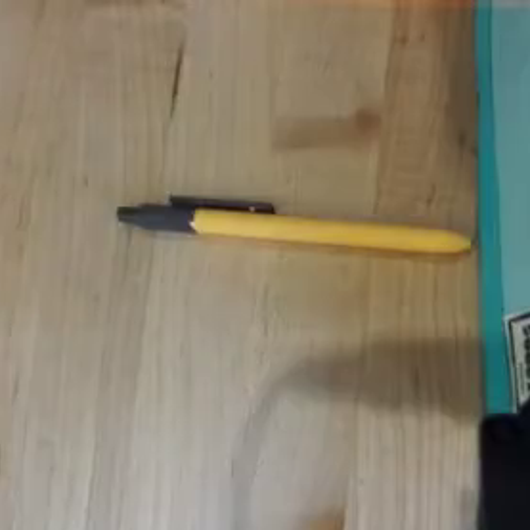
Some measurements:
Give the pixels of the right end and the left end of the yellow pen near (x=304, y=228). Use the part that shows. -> (x=469, y=247) and (x=117, y=207)
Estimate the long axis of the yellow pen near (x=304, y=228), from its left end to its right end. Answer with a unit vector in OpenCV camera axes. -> x=0.93, y=0.10, z=-0.36
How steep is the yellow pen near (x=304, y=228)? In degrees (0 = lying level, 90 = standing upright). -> 1°
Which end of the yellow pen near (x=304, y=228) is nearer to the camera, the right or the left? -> The right end
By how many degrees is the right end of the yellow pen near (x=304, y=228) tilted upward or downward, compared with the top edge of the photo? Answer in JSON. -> {"direction": "down", "degrees": 7}
